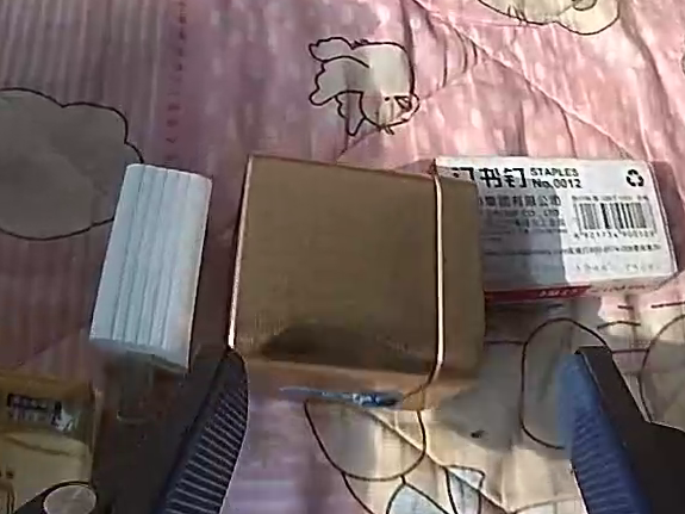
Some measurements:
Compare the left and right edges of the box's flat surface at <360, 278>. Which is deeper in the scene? the right edge
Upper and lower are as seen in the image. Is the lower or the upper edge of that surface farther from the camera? the upper edge
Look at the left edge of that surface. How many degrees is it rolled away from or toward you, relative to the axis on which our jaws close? toward me by 14 degrees
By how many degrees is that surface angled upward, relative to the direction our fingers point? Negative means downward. 40
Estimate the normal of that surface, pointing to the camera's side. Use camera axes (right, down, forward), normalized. [0.18, -0.30, -0.94]
